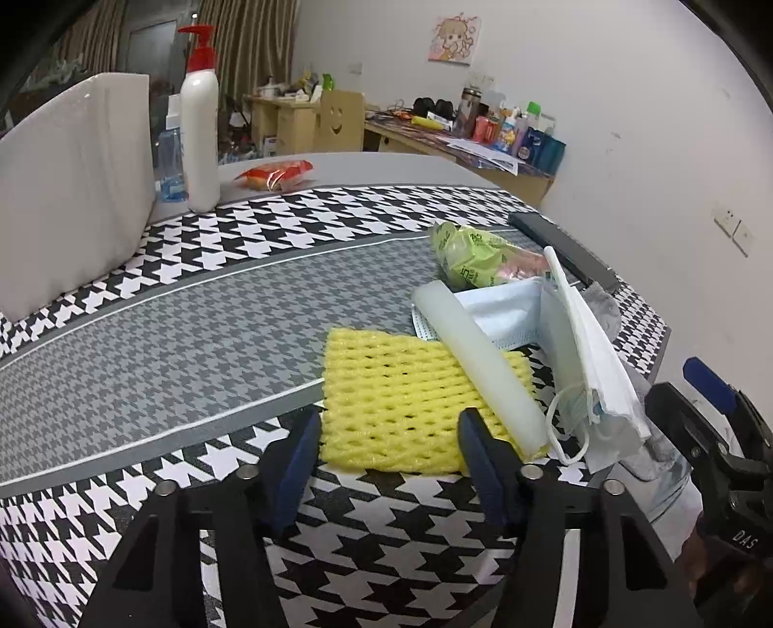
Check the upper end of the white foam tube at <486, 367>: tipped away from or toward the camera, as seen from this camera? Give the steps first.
Ends: upper <422, 282>; lower <544, 454>
Axis, lower to upper (right, down, forward): [-0.45, -0.71, 0.55]
Result: Away.
